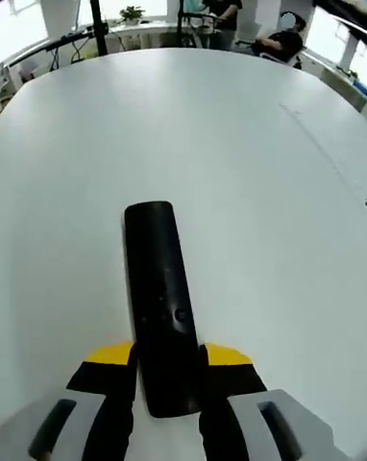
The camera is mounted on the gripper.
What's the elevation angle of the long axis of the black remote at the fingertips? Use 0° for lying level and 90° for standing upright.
4°
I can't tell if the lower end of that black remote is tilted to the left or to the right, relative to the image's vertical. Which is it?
right
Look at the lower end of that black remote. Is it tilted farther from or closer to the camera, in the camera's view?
closer
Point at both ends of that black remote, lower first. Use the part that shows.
(179, 416) and (146, 202)
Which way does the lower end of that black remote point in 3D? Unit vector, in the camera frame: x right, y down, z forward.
(0.19, 0.85, -0.50)
